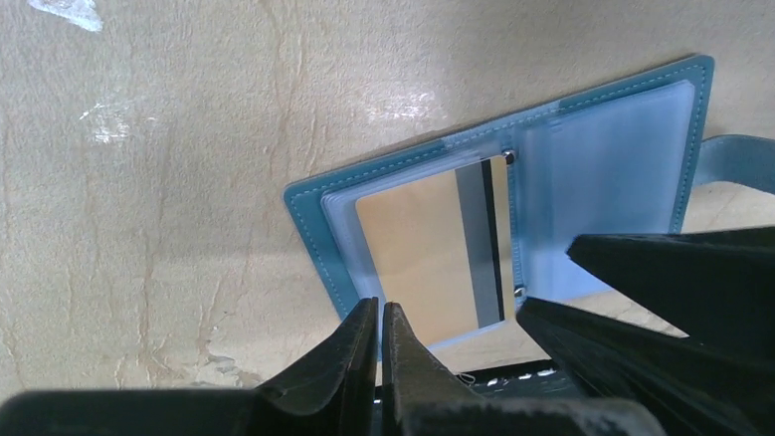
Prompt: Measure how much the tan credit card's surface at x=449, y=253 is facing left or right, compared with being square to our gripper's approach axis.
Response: 12 degrees right

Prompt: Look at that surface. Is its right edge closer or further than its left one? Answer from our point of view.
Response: further

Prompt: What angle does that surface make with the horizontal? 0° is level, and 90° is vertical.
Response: 3 degrees

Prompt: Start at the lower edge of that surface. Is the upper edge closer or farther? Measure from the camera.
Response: closer

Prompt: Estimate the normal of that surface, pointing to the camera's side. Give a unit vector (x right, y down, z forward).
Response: [0.17, 0.51, -0.84]

